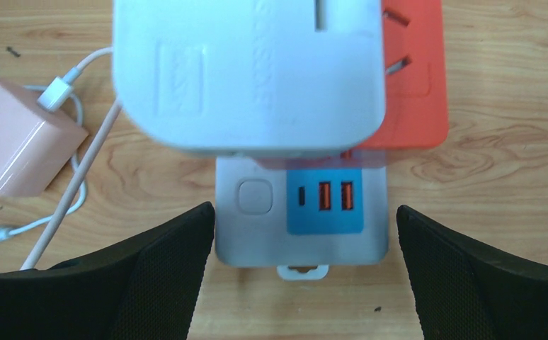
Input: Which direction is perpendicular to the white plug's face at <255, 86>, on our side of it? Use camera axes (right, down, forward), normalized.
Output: (0.00, -0.04, -1.00)
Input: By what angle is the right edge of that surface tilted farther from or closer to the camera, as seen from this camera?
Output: closer by 3°
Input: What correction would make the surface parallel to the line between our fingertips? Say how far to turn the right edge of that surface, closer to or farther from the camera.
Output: turn it closer to the camera by 6°
